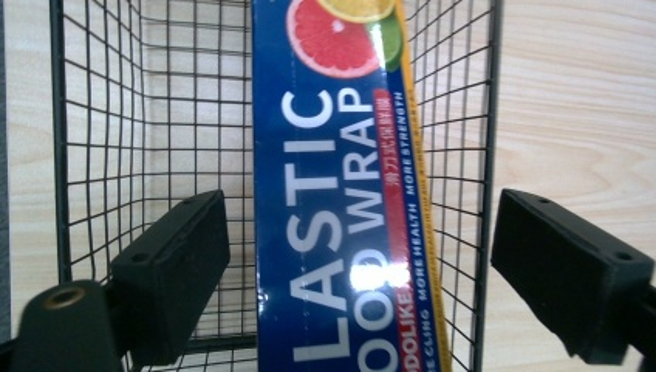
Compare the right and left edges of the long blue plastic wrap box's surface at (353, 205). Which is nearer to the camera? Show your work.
Normal (right, down, forward): [0.16, -0.20, -0.97]
Result: The left edge.
